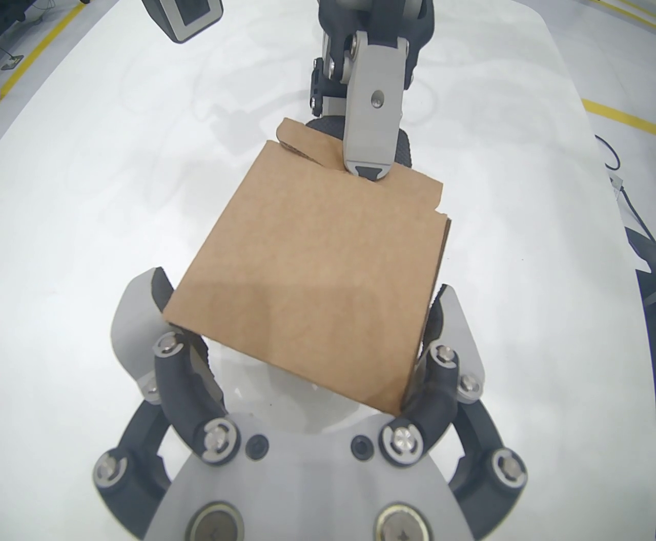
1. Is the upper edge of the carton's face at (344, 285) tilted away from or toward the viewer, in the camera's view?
away
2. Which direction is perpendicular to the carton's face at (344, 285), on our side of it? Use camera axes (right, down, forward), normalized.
[0.15, -0.28, -0.95]
